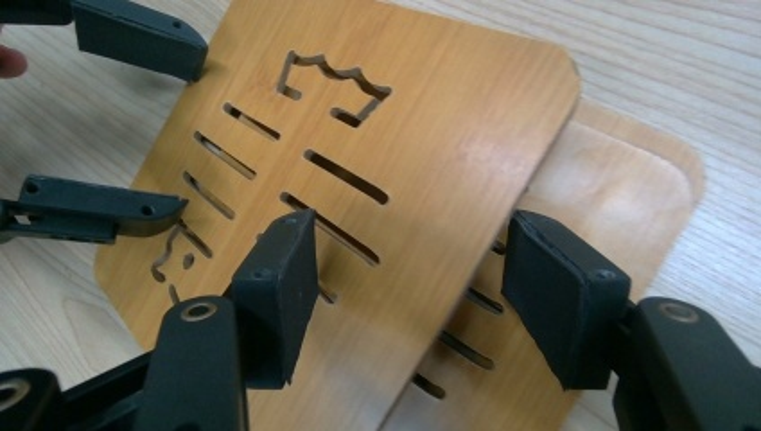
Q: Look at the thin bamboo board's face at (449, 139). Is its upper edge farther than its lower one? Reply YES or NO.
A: YES
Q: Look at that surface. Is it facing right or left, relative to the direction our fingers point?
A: left
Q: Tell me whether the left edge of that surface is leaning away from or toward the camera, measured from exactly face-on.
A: away from the camera
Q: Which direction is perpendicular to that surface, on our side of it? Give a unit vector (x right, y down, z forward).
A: [-0.41, -0.19, -0.89]
